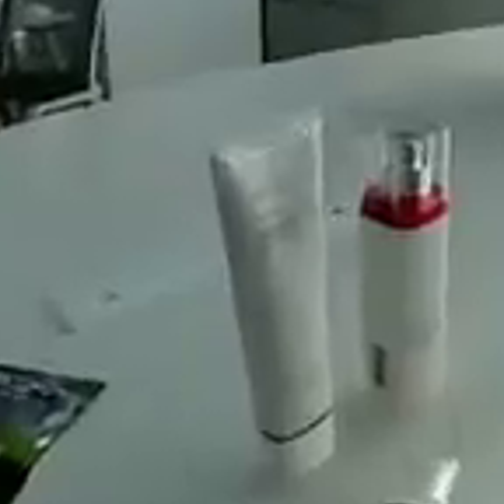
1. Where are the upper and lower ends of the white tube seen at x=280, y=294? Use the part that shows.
x=263, y=117 and x=304, y=470
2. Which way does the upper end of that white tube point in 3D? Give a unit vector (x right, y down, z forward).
(-0.11, -0.90, -0.42)
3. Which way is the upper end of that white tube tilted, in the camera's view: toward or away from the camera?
Toward.
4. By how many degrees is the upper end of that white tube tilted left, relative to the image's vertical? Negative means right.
7
